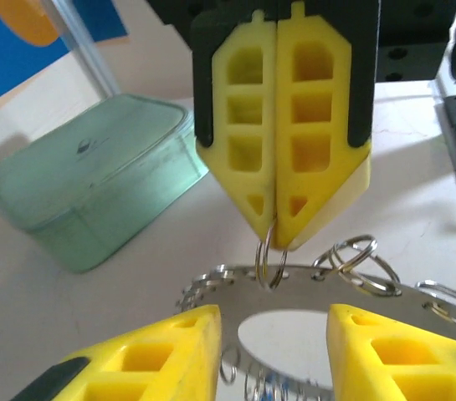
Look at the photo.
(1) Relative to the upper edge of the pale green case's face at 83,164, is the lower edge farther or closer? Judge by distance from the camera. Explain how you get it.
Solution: Normal (right, down, forward): [-0.29, -0.70, -0.65]
Result: Closer.
